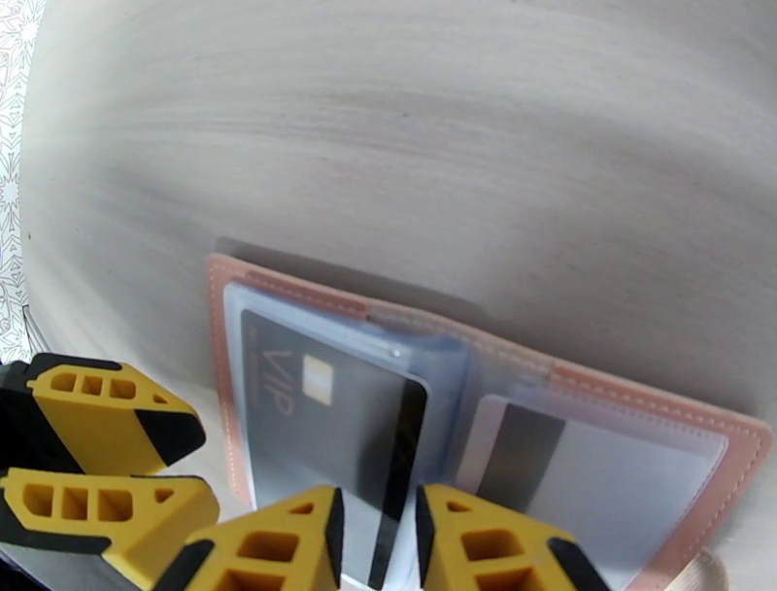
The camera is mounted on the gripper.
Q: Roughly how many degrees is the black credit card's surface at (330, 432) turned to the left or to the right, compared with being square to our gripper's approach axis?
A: 32 degrees left
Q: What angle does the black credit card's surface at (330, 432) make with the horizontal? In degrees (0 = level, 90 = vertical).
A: 3 degrees
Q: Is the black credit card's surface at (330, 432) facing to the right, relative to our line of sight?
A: No
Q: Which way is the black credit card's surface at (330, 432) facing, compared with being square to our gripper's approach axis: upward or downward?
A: Up
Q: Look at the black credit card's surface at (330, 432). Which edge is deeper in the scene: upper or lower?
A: Lower
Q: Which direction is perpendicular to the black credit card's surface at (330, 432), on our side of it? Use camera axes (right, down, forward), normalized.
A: [-0.52, 0.21, -0.83]
